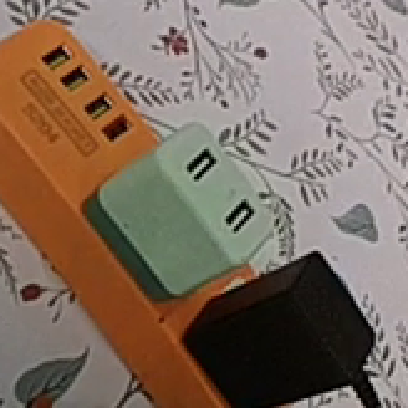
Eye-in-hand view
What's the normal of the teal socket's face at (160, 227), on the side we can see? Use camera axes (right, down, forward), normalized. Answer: (-0.52, 0.49, -0.70)
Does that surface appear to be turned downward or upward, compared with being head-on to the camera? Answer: down
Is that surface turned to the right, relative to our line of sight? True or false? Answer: false
